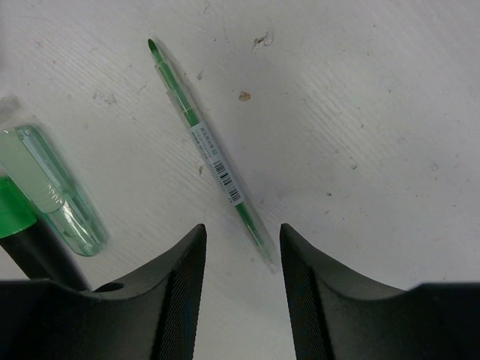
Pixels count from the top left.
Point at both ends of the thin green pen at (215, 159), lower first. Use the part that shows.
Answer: (277, 268) and (147, 40)
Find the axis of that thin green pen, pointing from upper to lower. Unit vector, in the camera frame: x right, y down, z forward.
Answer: [0.46, 0.84, 0.29]
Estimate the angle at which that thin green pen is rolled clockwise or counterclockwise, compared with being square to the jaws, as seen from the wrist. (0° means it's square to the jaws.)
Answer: 30° CCW
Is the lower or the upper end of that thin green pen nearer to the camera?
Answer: upper
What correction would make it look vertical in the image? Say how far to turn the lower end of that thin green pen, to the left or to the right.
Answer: turn it 30° left
